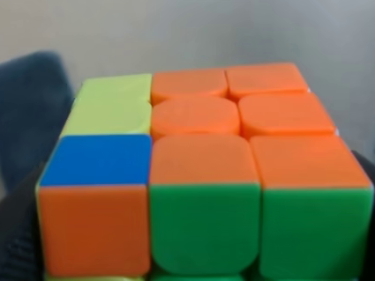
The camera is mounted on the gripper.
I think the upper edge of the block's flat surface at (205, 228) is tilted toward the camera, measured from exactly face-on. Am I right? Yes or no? yes
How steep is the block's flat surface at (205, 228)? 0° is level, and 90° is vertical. 36 degrees
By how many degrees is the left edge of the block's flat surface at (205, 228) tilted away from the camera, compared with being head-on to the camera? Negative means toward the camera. -2
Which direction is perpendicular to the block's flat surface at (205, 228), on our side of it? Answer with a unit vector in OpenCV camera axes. [0.00, 0.46, -0.89]
